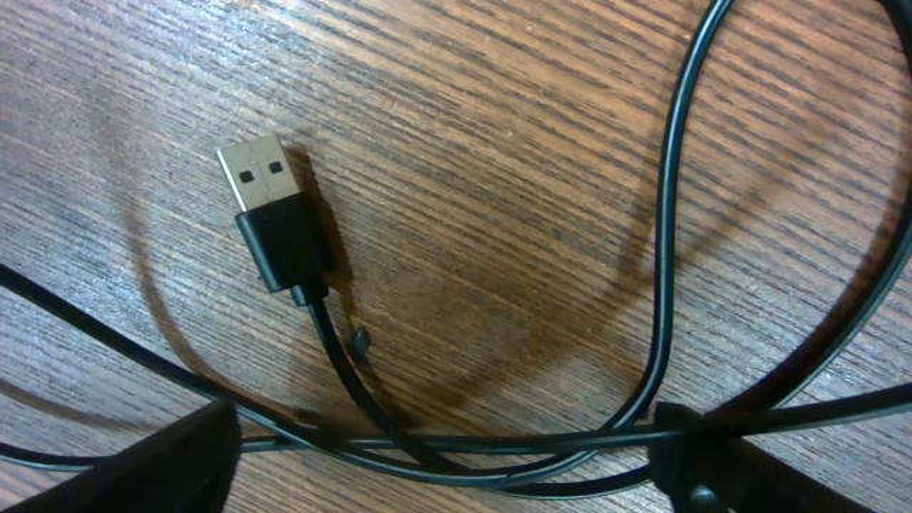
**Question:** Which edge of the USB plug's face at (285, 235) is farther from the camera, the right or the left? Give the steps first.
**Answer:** Normal (right, down, forward): (0.56, -0.05, -0.83)
Result: right

